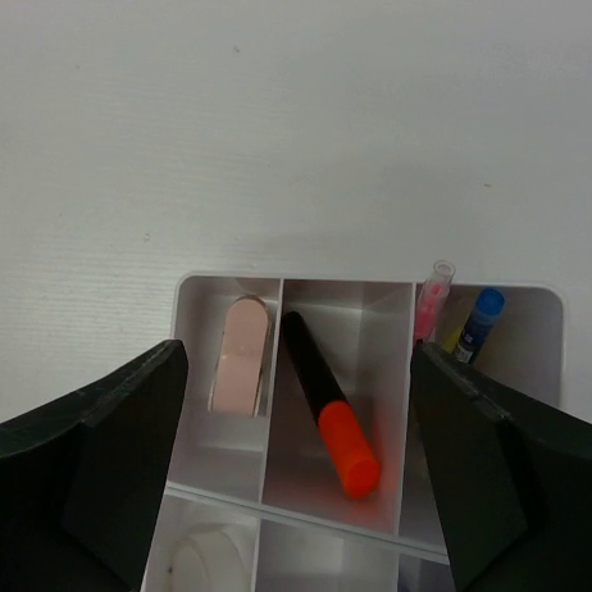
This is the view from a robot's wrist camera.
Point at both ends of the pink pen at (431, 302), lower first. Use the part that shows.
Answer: (417, 343) and (446, 261)
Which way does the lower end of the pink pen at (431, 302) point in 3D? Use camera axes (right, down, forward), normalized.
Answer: [-0.11, 0.78, 0.62]
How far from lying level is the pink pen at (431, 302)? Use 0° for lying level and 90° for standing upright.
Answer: 43°.
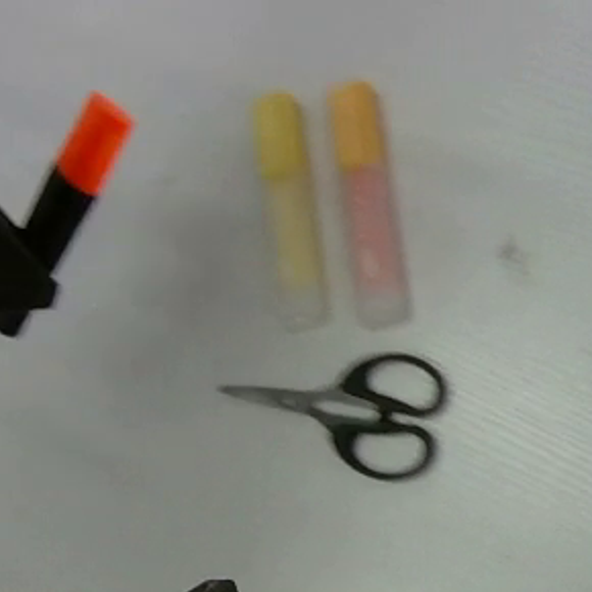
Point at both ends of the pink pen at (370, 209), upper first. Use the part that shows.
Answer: (354, 82) and (385, 326)
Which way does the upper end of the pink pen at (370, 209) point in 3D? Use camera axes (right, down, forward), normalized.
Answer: [-0.12, -0.98, 0.18]
